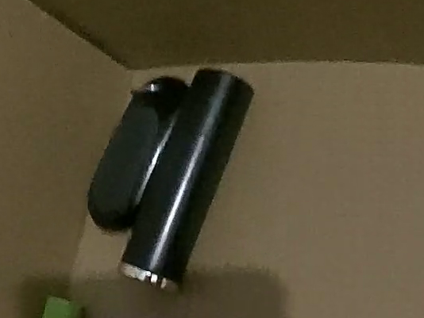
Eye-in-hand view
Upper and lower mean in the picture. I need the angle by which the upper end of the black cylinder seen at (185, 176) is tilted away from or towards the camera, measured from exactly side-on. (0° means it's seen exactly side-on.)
11° away.
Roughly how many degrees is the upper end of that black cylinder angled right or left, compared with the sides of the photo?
21° right.
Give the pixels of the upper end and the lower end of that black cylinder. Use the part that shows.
(227, 72) and (145, 282)
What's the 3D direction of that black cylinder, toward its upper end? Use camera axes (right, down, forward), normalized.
(0.35, -0.91, 0.23)
